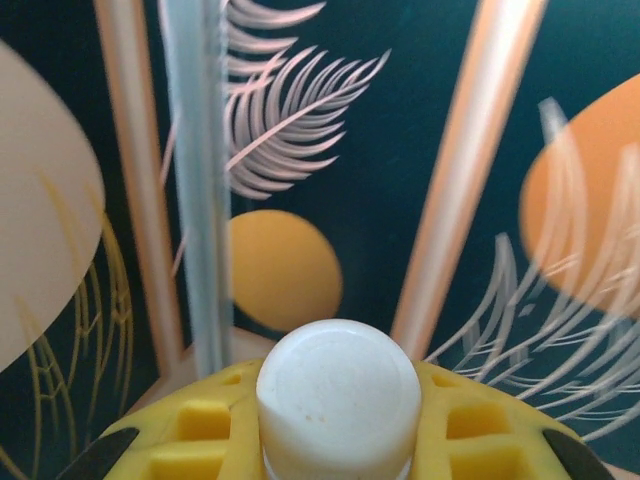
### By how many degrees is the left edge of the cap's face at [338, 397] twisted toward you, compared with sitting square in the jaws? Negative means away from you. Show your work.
Normal (right, down, forward): (-0.01, -0.76, -0.64)
Line between the fingertips: (1.00, 0.00, 0.00)
Result: -1

